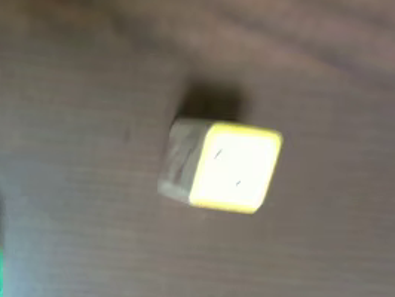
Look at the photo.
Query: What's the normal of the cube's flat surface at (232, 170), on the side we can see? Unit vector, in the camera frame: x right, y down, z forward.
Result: x=0.45, y=0.12, z=-0.89
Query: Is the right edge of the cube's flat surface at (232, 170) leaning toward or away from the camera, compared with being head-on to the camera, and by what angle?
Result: 30 deg away
